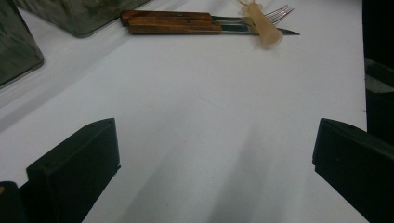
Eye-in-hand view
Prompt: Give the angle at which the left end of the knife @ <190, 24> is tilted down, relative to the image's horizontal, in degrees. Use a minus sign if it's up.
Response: -3

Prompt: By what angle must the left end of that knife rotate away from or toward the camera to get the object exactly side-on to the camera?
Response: Turn it away from the camera by 16°.

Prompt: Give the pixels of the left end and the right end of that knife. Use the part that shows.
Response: <120, 20> and <258, 27>

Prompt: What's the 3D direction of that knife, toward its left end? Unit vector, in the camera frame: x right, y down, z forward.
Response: (-0.96, 0.07, -0.28)

